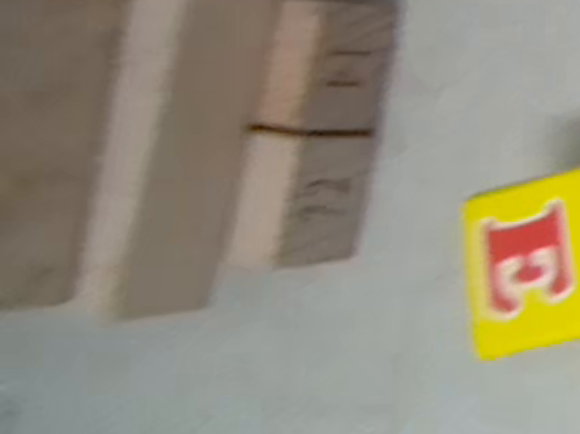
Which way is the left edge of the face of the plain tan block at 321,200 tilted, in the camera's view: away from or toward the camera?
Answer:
Toward
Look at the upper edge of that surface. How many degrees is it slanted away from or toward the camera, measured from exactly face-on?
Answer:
13 deg toward
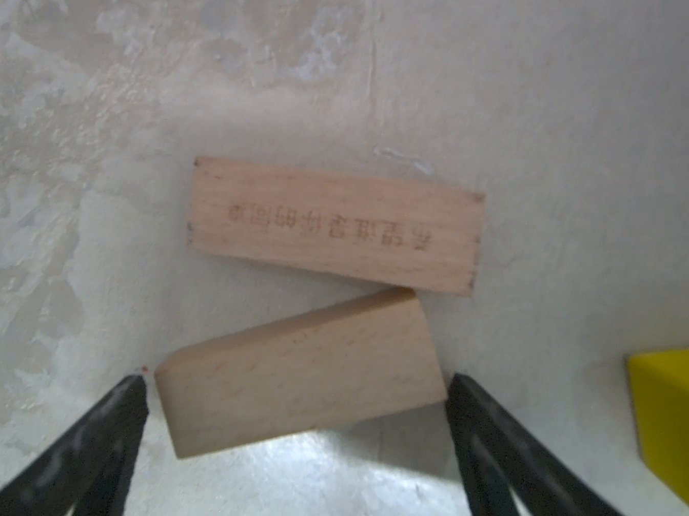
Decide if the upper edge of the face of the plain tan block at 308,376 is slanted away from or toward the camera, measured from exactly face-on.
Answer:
Toward
